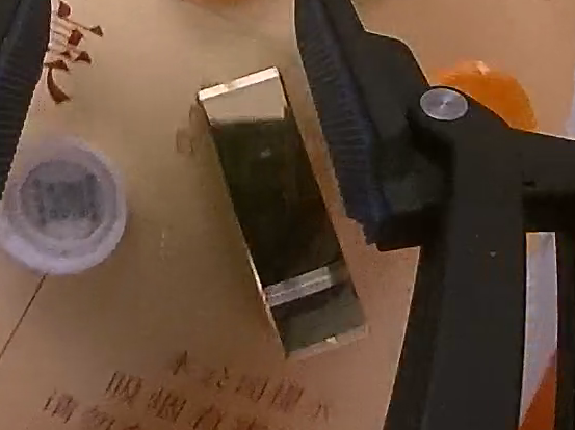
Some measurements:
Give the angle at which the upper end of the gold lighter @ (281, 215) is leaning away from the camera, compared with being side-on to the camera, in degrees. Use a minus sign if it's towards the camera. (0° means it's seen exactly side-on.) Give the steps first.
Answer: Ends: upper (235, 78); lower (327, 348)
Axis, lower to upper (right, down, forward): x=-0.32, y=-0.94, z=-0.13
Result: -8
